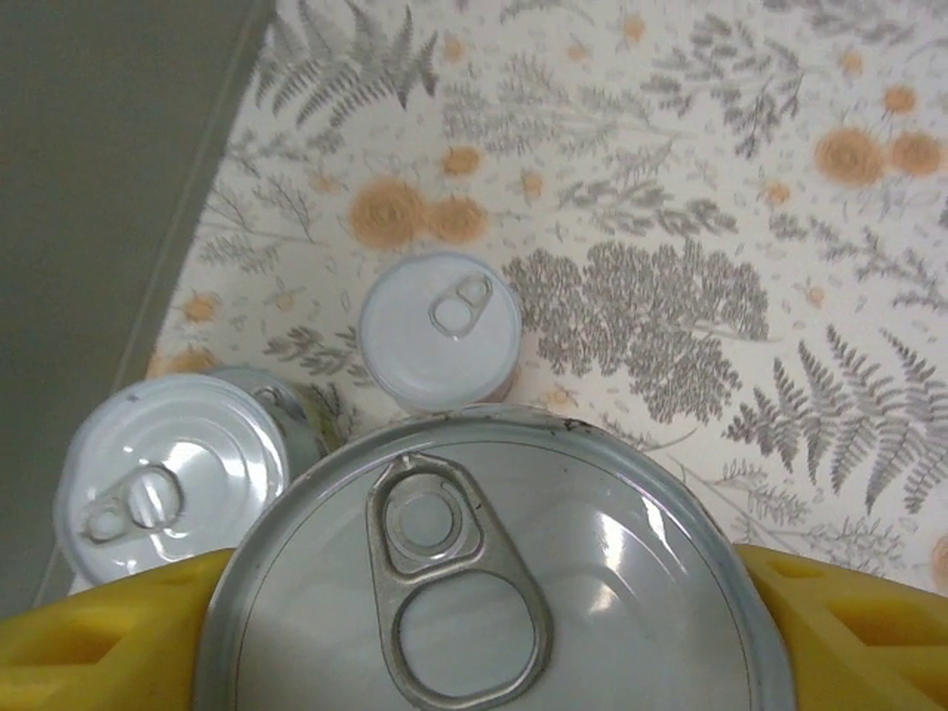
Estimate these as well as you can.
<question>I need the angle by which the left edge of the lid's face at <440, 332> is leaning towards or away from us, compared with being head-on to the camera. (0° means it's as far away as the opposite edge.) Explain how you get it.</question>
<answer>Normal (right, down, forward): x=-0.03, y=-0.24, z=-0.97
Result: 5° away</answer>
